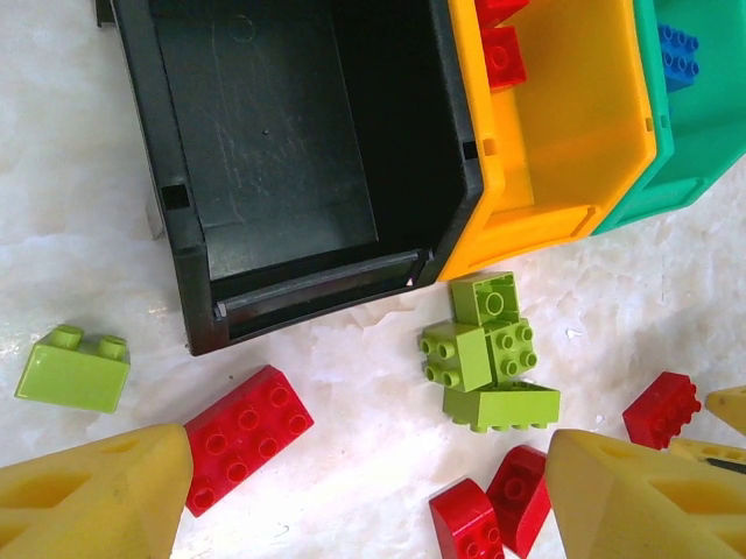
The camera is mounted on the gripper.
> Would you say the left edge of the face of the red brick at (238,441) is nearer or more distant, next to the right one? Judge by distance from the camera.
Nearer
